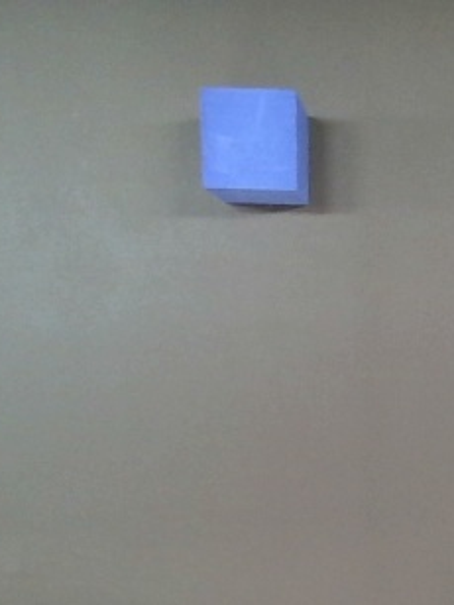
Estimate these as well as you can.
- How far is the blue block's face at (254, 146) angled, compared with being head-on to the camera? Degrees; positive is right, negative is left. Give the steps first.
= Normal (right, down, forward): (-0.16, 0.01, -0.99)
Result: -7
